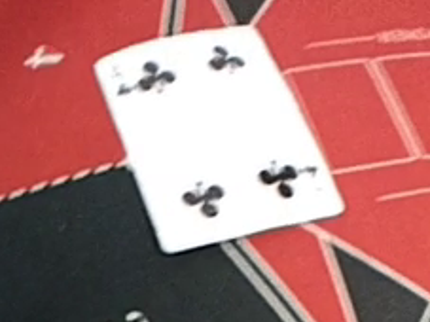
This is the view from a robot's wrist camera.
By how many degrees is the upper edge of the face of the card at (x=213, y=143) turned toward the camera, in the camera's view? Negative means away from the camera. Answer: -32
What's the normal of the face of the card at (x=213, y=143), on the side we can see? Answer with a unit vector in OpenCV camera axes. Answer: x=0.03, y=-0.50, z=-0.86
